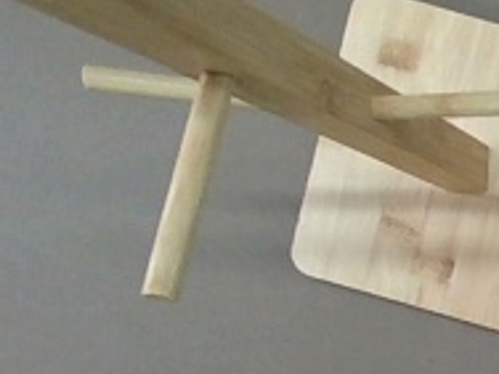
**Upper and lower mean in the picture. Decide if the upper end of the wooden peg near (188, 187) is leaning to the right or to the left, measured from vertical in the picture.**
right

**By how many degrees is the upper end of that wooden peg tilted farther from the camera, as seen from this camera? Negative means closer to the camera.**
23

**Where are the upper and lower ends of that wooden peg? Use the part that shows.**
(218, 73) and (159, 299)

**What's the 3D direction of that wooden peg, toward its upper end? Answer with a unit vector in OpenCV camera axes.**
(0.24, -0.88, 0.40)

